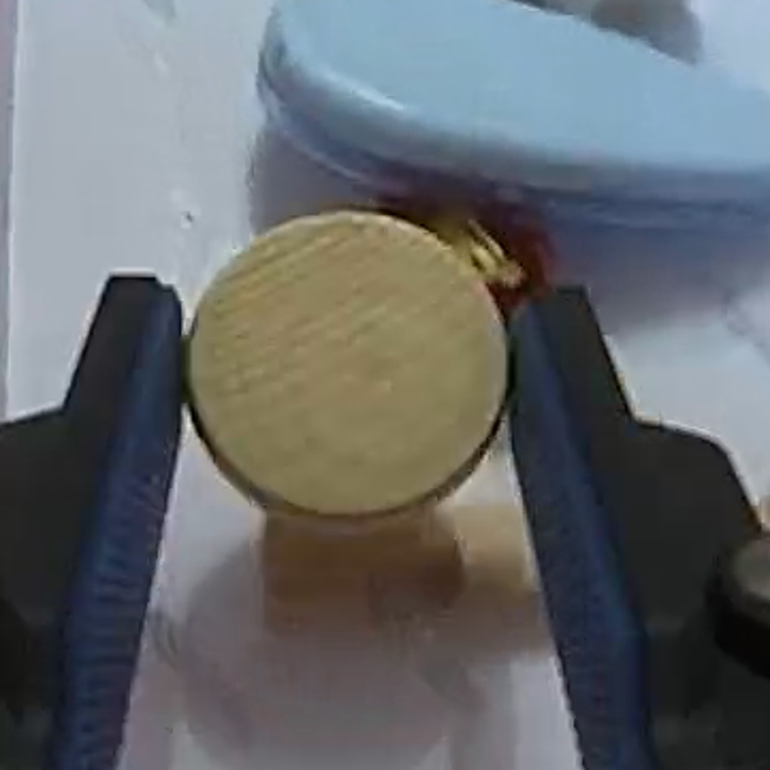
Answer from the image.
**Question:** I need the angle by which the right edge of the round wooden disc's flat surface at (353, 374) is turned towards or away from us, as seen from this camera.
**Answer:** 0°

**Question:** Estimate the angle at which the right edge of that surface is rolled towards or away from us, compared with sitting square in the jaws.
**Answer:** towards by 1°

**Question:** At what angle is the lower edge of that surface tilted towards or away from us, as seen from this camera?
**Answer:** towards by 15°

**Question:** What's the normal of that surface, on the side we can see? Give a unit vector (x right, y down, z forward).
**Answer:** [0.03, -0.25, -0.97]

